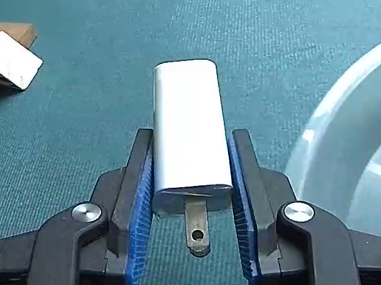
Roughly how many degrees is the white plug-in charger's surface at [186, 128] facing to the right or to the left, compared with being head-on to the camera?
to the left by 6 degrees

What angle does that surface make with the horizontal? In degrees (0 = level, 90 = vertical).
9 degrees

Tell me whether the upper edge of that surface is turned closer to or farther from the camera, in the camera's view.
farther from the camera

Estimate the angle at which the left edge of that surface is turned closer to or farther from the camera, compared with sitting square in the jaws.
farther from the camera by 4 degrees

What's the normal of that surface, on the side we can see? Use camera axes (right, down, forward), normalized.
(-0.08, -0.52, -0.85)

